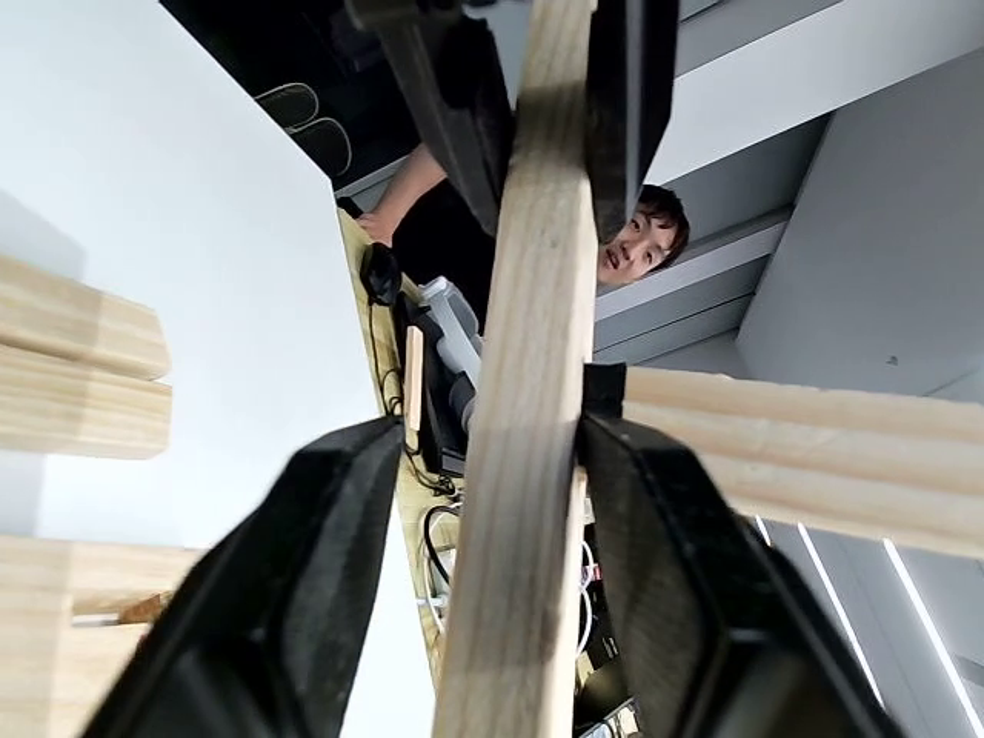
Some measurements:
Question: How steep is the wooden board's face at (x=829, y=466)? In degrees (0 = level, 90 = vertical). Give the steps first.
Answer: Normal (right, down, forward): (-0.01, -0.33, -0.94)
Up: (0.91, -0.36, -0.21)
Result: 72 deg.

